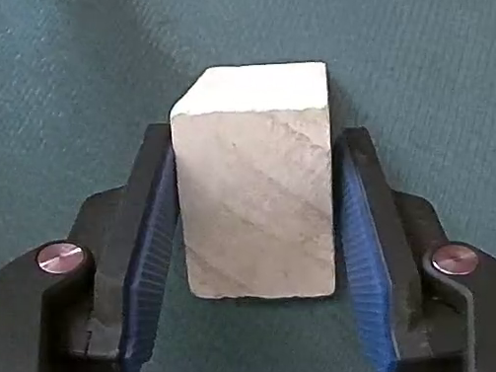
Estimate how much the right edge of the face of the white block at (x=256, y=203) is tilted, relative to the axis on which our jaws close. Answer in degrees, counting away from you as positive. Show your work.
Normal (right, down, forward): (-0.08, 0.34, -0.94)
Line between the fingertips: (1.00, 0.00, 0.00)
Result: -4
